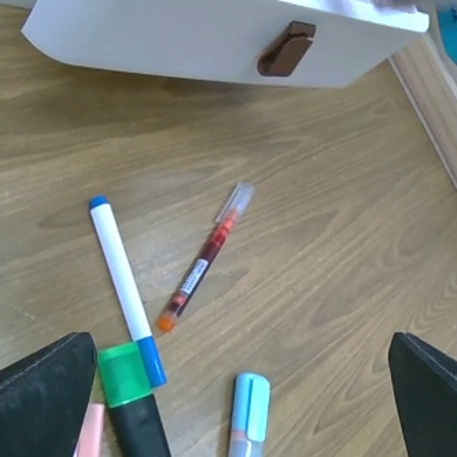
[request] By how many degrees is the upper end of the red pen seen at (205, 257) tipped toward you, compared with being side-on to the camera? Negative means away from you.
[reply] -38
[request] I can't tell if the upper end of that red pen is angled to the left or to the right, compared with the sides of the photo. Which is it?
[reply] Right.
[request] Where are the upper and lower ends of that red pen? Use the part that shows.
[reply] (249, 183) and (162, 331)
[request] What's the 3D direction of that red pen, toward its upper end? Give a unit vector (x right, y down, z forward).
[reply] [0.38, -0.65, 0.65]
